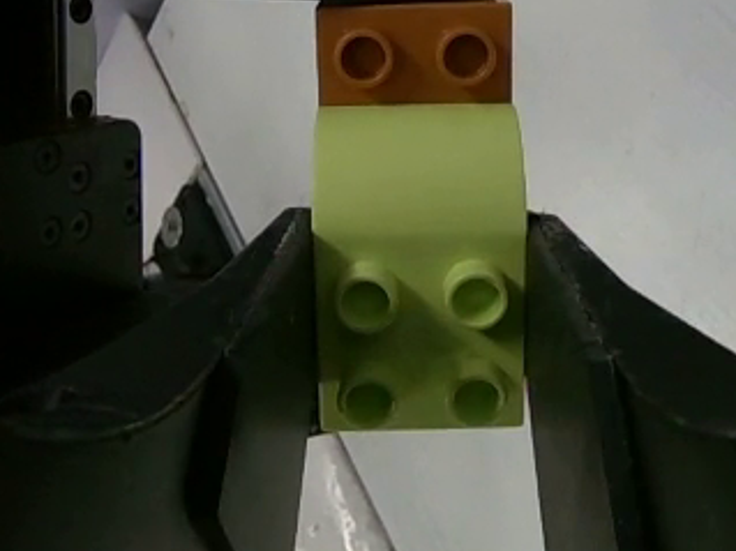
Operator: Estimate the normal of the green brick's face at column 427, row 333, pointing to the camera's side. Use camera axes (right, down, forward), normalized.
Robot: (-0.07, 0.33, -0.94)
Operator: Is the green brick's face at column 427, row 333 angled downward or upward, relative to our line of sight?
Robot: down
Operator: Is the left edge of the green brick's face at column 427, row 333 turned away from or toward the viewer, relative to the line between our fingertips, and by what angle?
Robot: 0°
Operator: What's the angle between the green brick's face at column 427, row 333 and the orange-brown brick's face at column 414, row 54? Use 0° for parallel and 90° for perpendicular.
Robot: 1°
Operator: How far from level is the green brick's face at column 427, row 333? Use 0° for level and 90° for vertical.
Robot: 49°
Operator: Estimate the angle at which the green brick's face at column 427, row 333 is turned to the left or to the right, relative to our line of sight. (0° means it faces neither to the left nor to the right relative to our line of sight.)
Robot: 0°
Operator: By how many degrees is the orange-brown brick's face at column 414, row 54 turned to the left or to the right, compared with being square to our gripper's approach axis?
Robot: 0°
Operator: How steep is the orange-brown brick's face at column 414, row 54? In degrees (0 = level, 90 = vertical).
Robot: 48°
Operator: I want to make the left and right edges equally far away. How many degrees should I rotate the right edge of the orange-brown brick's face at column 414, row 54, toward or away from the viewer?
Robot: turn it 2° away from the viewer
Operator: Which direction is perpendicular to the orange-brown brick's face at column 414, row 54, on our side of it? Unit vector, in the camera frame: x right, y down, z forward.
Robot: (-0.08, 0.31, -0.95)
